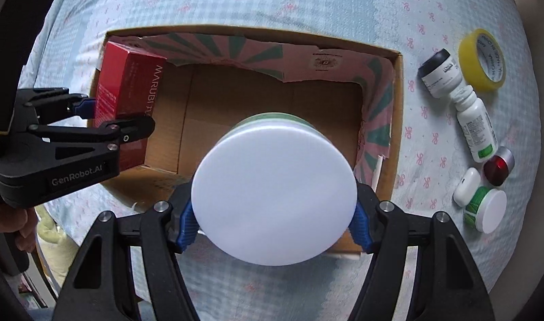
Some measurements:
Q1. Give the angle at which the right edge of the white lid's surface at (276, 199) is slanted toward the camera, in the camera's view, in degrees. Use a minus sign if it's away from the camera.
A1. 0

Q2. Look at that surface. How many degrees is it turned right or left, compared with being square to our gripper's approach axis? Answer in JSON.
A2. {"direction": "left", "degrees": 2}

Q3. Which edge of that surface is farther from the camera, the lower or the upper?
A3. Lower

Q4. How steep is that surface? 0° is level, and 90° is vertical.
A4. 10°

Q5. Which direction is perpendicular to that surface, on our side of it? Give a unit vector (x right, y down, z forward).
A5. (-0.03, 0.26, -0.96)

